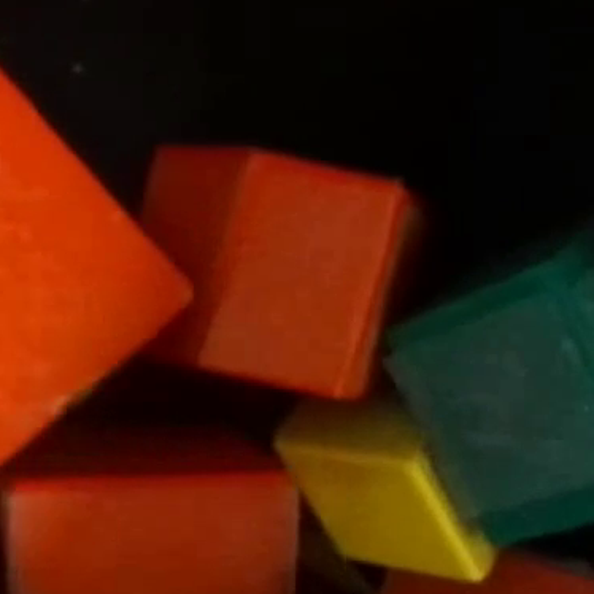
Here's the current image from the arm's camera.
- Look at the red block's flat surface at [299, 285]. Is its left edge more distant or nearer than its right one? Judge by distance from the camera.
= nearer
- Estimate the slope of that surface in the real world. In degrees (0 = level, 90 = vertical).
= 5°
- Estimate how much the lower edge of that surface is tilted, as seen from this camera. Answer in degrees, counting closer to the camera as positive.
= -3
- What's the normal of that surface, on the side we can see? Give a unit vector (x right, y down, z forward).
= [0.17, 0.07, -0.98]
